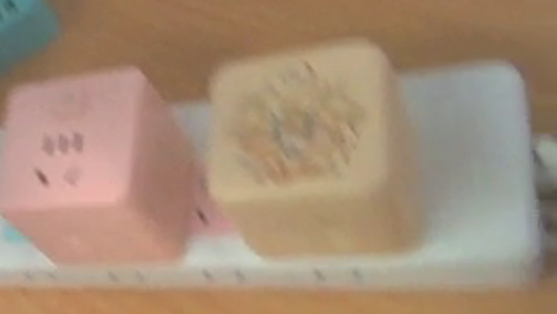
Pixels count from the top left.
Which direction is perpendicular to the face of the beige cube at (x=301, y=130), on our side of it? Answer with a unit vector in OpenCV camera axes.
[-0.23, -0.45, -0.86]
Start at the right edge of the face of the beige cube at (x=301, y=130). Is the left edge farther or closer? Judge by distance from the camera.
farther
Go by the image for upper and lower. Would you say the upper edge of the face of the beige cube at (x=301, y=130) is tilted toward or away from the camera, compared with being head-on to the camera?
away from the camera
